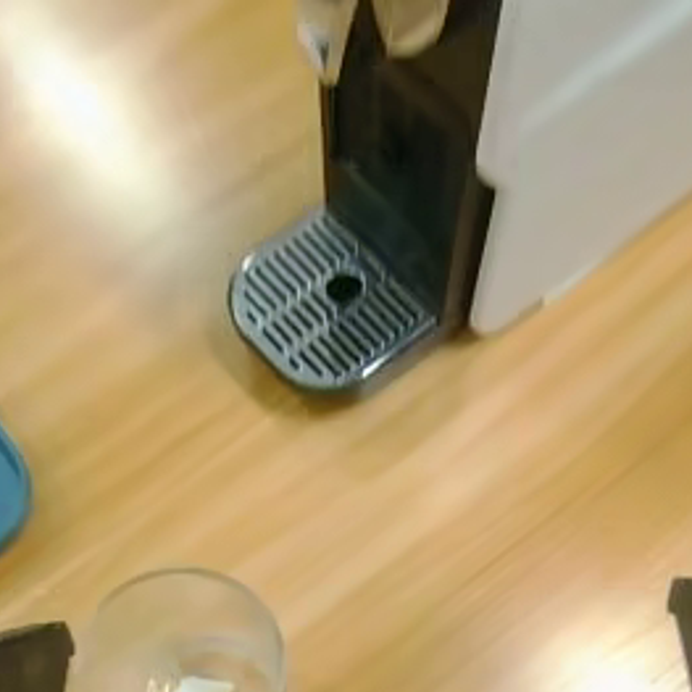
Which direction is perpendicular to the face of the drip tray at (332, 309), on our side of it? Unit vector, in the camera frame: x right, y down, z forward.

x=0.01, y=-0.56, z=-0.83

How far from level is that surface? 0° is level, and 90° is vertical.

1°

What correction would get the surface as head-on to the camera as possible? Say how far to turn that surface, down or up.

Turn it 36° down

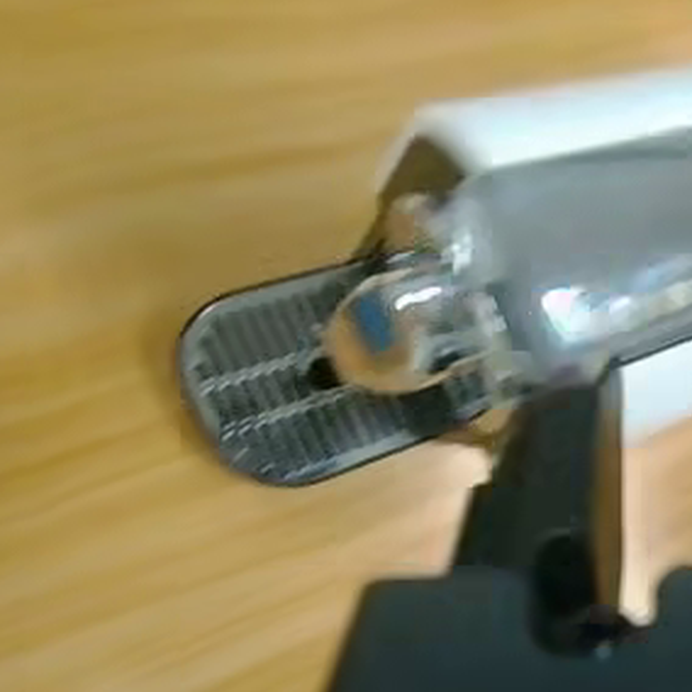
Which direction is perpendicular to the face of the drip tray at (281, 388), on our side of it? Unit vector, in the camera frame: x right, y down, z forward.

x=0.13, y=-0.07, z=-0.99

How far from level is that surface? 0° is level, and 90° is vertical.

1°

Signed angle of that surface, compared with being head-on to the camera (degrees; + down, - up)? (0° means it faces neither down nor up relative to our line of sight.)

-1

